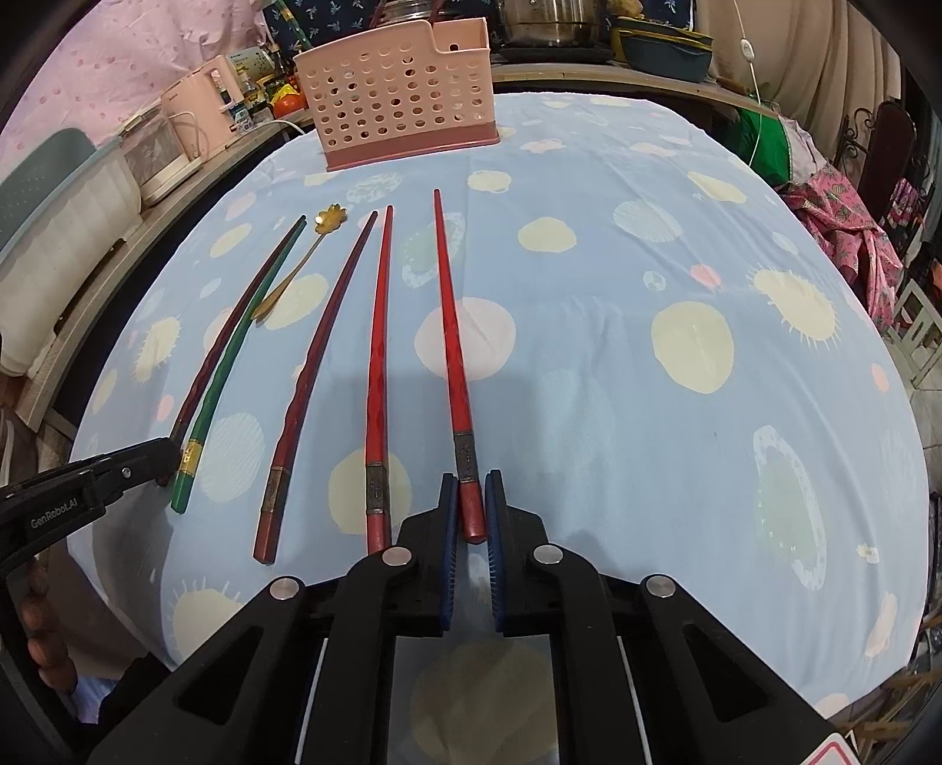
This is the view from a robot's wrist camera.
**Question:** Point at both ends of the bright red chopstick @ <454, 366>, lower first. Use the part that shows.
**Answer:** <475, 543> and <436, 189>

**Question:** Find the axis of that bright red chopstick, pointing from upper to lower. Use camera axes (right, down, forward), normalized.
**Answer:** [0.11, 0.81, -0.57]

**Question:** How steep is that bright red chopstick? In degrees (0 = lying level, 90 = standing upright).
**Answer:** 1 deg.

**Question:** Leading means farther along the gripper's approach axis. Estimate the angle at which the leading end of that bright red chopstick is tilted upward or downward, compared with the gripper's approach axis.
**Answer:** Up by 42 deg.

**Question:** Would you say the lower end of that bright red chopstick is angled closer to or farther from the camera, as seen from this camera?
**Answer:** Closer.

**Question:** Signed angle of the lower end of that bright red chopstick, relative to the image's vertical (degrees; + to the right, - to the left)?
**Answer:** 6

